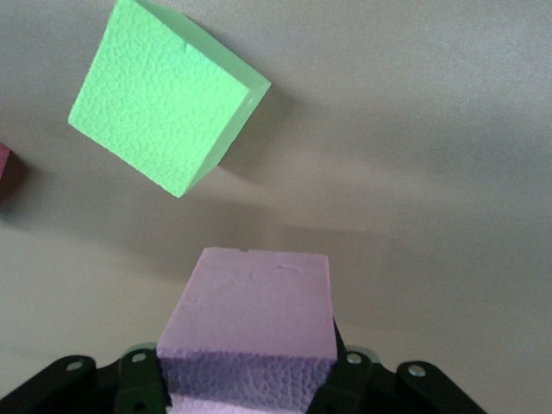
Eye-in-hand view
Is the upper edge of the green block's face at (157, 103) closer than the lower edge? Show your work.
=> Normal (right, down, forward): [-0.09, 0.40, -0.91]
Result: yes
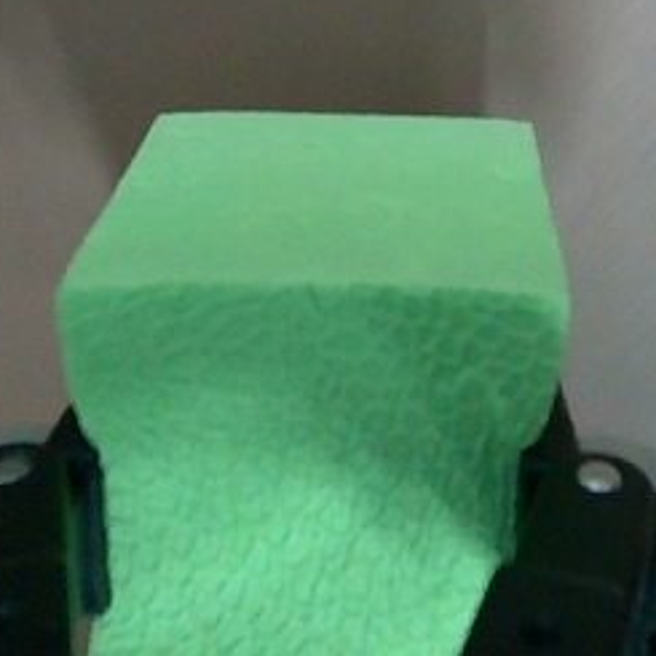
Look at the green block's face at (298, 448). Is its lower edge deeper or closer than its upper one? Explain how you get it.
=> Normal (right, down, forward): [-0.03, 0.45, -0.89]
Result: deeper
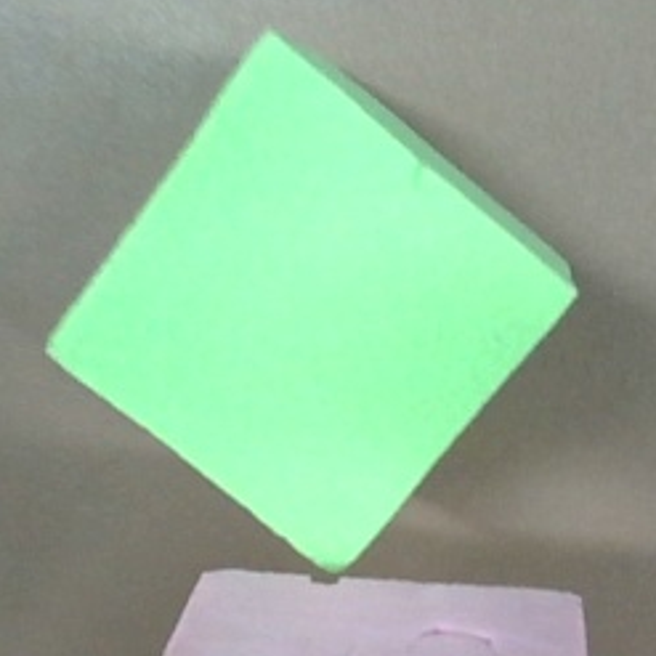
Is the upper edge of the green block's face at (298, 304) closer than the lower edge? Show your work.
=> Normal (right, down, forward): [-0.13, 0.17, -0.98]
Result: yes
